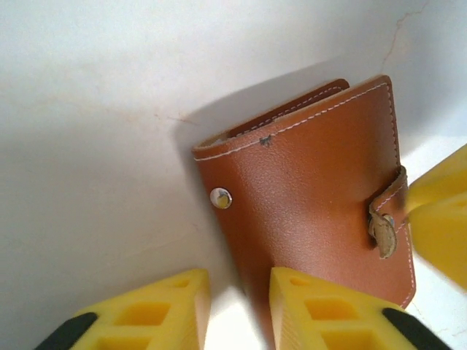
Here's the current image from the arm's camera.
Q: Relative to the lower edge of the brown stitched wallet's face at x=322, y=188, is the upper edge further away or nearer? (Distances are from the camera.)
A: Nearer.
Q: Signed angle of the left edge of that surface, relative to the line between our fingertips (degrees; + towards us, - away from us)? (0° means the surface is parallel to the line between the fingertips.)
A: 27
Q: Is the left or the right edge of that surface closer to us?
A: The left edge.
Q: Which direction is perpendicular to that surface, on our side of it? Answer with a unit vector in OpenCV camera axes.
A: [0.44, 0.18, -0.88]
